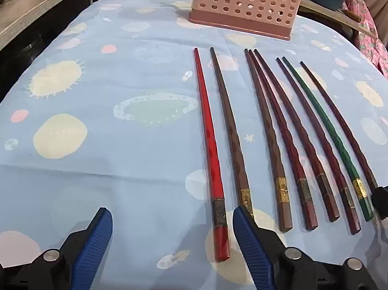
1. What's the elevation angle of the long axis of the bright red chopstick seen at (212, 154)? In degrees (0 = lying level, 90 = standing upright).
0°
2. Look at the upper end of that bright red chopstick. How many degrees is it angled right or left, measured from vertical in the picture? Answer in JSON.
{"direction": "left", "degrees": 7}
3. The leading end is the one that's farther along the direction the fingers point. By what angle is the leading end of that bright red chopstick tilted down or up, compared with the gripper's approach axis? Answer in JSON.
{"direction": "up", "degrees": 37}
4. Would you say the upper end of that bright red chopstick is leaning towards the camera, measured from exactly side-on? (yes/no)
no
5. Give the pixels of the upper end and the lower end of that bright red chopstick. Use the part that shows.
(195, 48) and (222, 261)
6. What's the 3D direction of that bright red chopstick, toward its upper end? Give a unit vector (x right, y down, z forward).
(-0.06, -0.78, 0.62)
